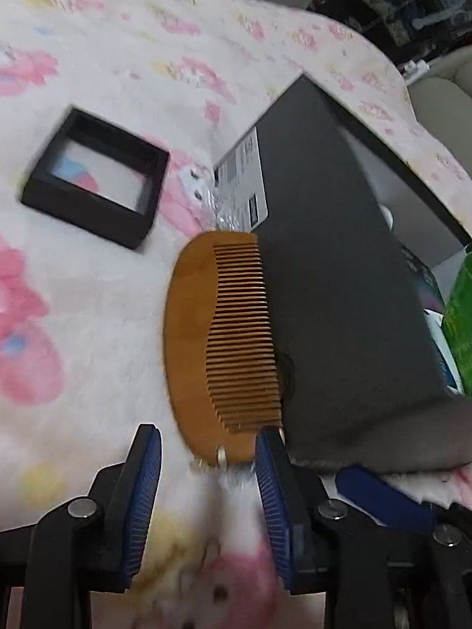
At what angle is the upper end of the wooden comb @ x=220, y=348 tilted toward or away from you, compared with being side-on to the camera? 26° away.
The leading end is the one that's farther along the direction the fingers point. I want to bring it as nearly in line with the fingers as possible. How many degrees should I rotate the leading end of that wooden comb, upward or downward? Turn it 50° down.
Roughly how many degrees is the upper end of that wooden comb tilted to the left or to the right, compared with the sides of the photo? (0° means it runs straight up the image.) 1° left.
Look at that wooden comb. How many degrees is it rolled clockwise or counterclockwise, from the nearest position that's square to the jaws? 0°.
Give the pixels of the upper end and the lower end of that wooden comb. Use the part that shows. x=217, y=231 and x=222, y=465
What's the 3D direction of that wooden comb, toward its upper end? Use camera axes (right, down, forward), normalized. [-0.04, -0.88, 0.48]
